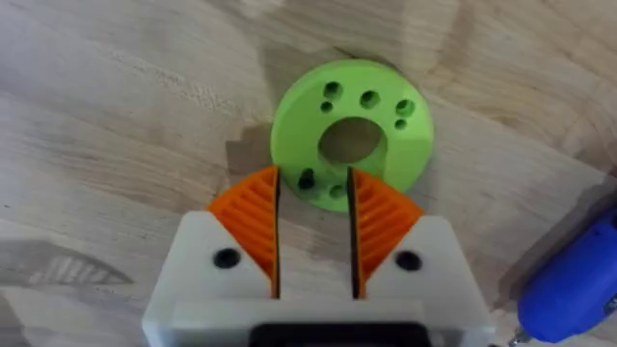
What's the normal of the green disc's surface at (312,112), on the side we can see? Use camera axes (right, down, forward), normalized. x=0.02, y=0.51, z=-0.86
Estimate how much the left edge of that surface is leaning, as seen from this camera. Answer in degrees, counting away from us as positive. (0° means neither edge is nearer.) -2
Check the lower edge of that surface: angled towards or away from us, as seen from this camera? Away.
